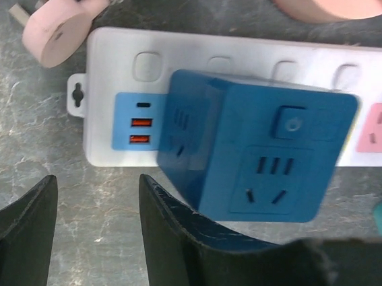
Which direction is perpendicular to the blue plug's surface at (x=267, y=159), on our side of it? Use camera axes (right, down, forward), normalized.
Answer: x=0.39, y=0.31, z=-0.87
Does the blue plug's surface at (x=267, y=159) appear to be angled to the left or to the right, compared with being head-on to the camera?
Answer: Right
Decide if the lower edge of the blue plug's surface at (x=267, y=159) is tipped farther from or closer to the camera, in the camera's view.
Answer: Farther
